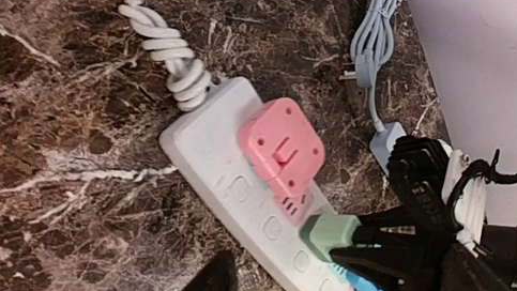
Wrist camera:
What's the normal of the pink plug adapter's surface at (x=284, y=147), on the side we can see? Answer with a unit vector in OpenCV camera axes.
[0.58, -0.11, -0.81]

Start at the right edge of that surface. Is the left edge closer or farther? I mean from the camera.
Closer

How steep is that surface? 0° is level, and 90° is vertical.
3 deg

